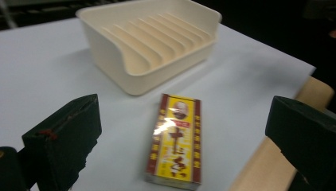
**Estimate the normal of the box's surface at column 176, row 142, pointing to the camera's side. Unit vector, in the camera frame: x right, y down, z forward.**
x=0.13, y=-0.70, z=-0.71

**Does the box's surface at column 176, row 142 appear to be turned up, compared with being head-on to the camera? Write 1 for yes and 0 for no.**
1

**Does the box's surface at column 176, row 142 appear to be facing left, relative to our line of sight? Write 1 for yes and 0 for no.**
0

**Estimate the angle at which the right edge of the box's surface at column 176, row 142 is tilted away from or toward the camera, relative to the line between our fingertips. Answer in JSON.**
{"direction": "away", "degrees": 7}

